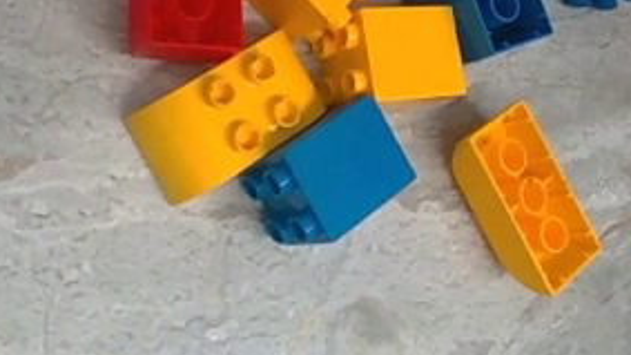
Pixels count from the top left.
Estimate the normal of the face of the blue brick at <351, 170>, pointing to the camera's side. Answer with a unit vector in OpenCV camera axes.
(0.47, -0.09, -0.88)
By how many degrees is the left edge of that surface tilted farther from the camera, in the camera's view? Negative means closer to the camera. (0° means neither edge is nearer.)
-31
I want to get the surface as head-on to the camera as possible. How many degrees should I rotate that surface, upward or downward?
turn it 6° downward
